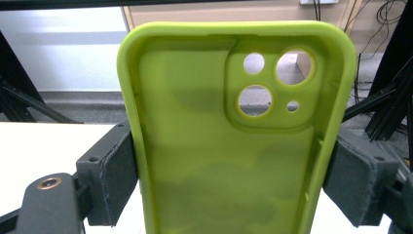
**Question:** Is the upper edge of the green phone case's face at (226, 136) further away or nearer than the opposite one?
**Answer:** Nearer.

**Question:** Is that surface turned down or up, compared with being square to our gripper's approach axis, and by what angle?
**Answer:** Down by 4°.

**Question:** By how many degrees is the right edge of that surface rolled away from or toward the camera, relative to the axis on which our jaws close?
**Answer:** Toward by 3°.

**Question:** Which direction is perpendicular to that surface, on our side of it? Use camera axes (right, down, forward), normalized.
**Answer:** [-0.04, 0.37, -0.93]

